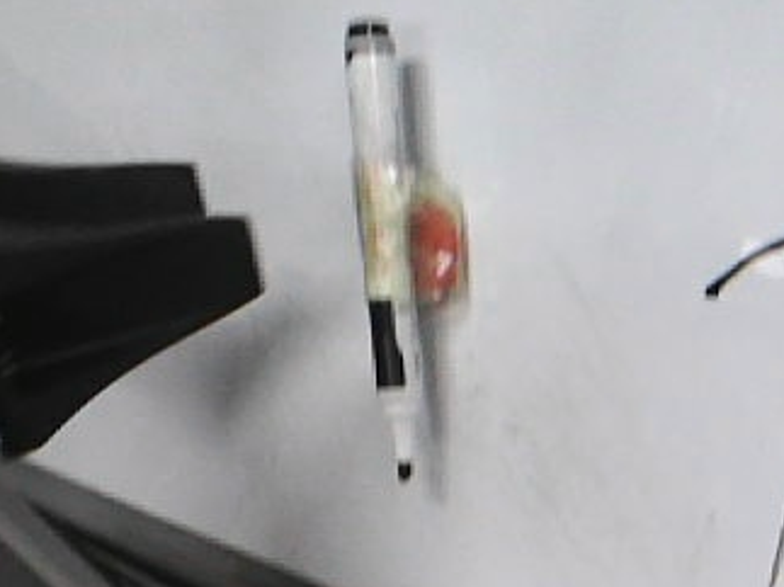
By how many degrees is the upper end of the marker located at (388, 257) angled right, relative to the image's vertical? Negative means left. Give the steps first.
Ends: upper (366, 20); lower (407, 479)
Result: -5
